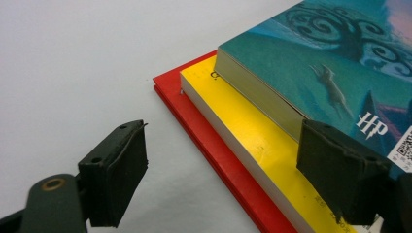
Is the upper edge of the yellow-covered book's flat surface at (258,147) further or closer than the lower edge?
further

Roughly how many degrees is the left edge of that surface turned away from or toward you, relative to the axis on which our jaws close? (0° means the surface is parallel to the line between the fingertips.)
2 degrees toward

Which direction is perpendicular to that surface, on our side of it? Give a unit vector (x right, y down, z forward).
[0.03, -0.54, -0.84]

